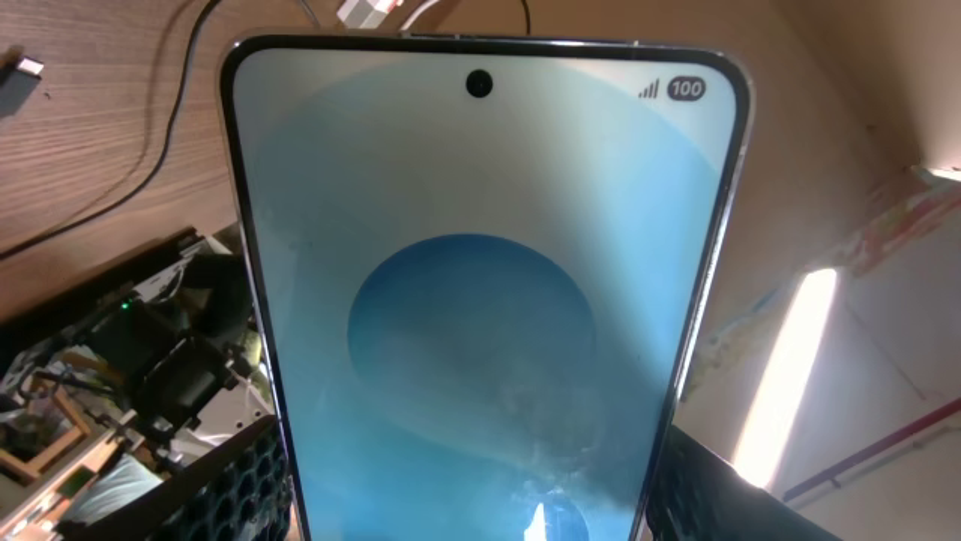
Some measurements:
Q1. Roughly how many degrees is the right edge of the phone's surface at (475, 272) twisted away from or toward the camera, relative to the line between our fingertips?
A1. Toward the camera by 1°.

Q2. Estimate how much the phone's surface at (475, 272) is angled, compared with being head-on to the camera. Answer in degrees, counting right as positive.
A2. -2

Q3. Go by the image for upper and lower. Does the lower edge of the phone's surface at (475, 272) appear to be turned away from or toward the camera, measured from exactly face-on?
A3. Away from the camera.

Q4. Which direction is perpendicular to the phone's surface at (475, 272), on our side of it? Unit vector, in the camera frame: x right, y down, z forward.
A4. (-0.03, 0.38, -0.92)

